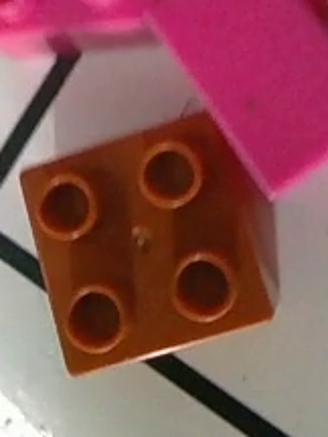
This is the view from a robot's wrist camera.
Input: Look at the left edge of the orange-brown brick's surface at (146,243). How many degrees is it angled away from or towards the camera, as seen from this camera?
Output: 12° away
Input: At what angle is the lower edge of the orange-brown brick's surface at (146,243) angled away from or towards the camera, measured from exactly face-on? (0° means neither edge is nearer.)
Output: 0°
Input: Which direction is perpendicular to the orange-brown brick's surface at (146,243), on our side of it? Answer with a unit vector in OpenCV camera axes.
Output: x=-0.18, y=-0.03, z=-0.98
